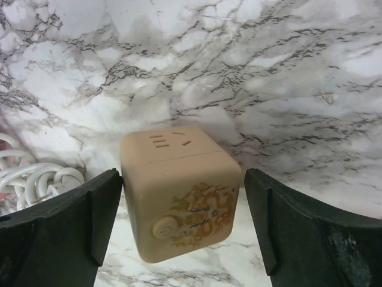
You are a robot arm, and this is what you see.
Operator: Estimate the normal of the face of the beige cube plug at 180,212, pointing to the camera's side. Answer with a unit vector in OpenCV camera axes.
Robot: x=0.33, y=0.39, z=-0.86
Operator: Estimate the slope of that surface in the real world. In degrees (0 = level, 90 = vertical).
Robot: 44 degrees
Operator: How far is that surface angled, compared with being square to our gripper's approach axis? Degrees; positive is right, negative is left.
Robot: 21
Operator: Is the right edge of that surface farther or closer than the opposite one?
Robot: Farther
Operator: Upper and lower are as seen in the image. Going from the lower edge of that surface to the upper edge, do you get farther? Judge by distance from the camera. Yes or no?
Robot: No
